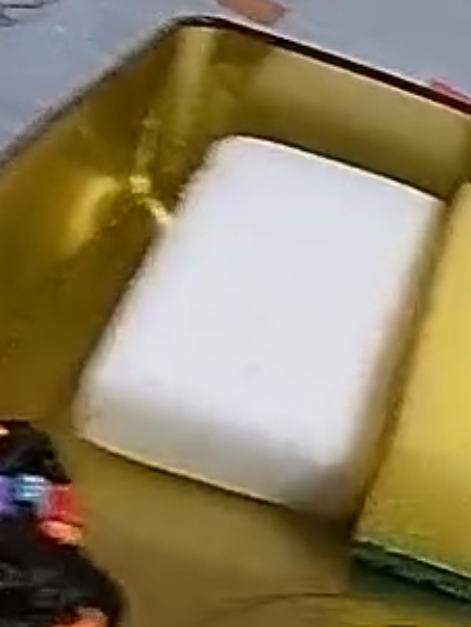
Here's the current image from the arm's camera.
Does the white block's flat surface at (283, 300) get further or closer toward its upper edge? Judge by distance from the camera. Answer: Further
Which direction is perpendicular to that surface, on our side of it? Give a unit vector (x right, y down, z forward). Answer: x=0.15, y=-0.74, z=-0.66
